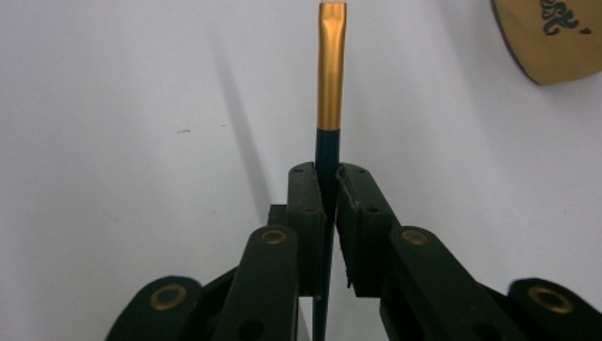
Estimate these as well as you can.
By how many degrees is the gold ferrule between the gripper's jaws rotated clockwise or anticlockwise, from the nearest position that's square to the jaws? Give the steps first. Ends: upper (334, 3); lower (328, 129)
Axis, lower to upper (right, down, forward): x=0.02, y=-0.95, z=-0.30
Fingers: x=-0.01, y=-0.31, z=0.95
Result: clockwise by 1 degree
